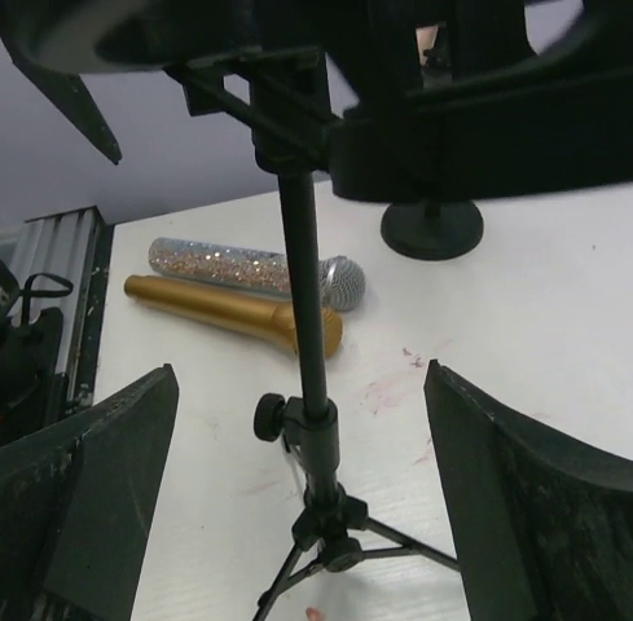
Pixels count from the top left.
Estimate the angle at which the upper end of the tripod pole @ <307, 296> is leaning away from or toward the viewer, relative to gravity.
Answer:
4° away
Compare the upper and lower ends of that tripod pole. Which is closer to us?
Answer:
upper
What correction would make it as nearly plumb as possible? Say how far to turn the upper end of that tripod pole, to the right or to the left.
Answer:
turn it 4° left
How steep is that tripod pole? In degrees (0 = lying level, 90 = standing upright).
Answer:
85°
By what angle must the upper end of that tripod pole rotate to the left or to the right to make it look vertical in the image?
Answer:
turn it 5° right
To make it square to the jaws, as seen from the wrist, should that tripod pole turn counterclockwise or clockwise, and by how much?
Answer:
turn it 2° CW
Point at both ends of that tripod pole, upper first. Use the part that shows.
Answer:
<296, 173> and <318, 417>
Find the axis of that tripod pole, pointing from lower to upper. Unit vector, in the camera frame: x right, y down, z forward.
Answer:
[-0.06, -0.75, -0.66]
